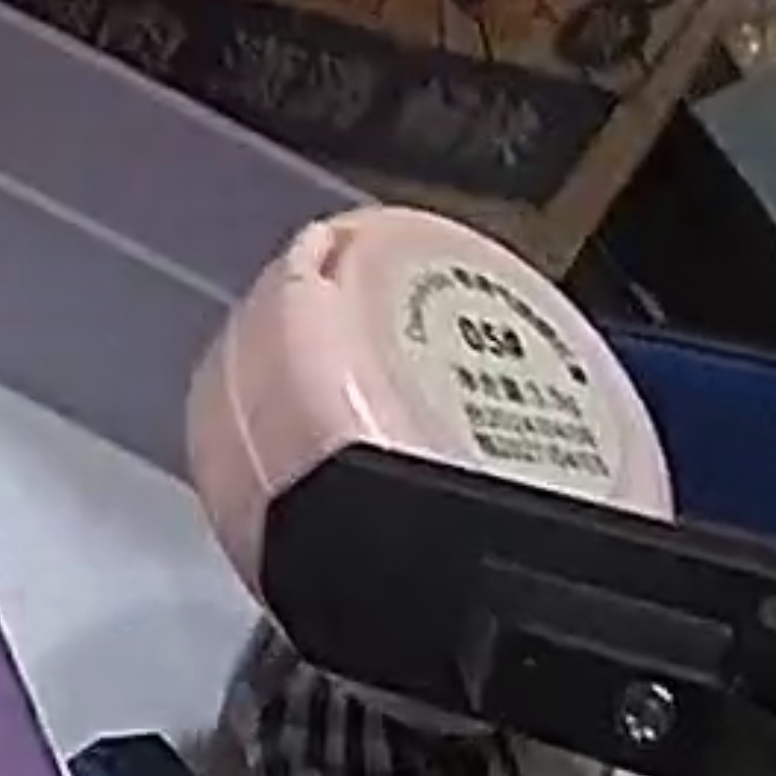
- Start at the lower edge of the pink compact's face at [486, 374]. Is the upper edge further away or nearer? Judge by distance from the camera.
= Further away.
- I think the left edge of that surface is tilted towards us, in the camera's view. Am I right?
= Yep.
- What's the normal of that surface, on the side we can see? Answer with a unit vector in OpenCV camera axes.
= x=0.60, y=-0.60, z=-0.53
